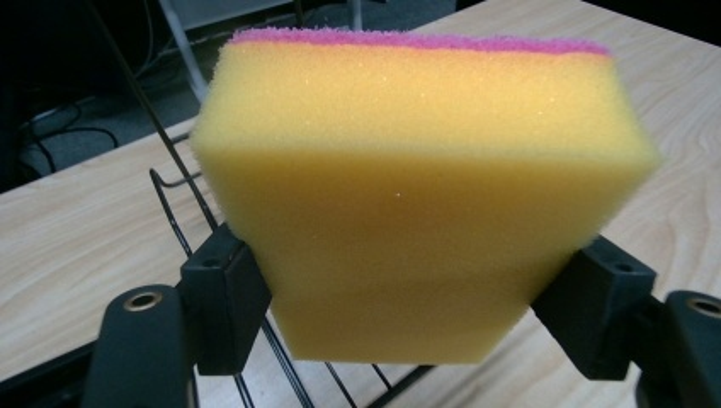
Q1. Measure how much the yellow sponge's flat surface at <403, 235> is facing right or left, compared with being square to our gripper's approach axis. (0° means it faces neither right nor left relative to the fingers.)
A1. 3° left

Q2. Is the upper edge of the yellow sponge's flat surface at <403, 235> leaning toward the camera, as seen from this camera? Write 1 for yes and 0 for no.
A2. 1

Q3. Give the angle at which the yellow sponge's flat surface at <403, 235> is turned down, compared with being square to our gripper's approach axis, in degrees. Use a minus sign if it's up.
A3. 35

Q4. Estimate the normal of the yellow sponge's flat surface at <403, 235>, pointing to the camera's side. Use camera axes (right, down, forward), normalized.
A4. [-0.04, 0.80, -0.60]

